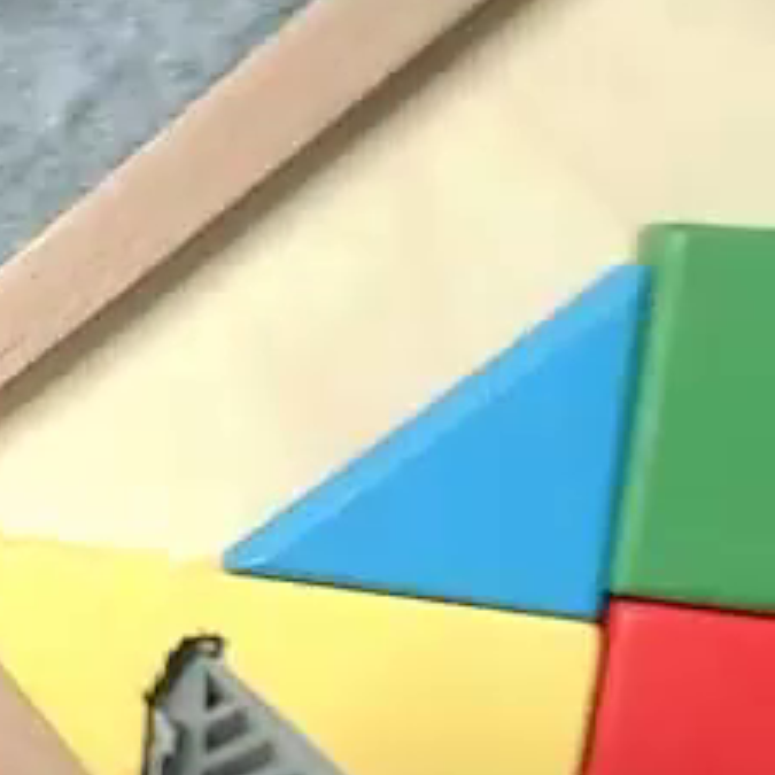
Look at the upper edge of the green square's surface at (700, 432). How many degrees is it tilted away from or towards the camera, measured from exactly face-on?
towards by 6°
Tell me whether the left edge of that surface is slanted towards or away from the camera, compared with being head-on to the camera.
towards
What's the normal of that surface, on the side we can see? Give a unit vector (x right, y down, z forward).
(0.17, 0.07, -0.98)
